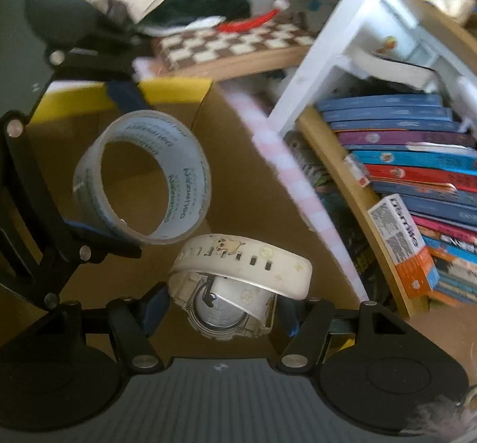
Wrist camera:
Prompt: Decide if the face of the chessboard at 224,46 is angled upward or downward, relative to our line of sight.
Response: Up.

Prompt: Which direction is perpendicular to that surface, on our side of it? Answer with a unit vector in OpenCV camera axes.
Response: (0.01, -0.37, -0.93)

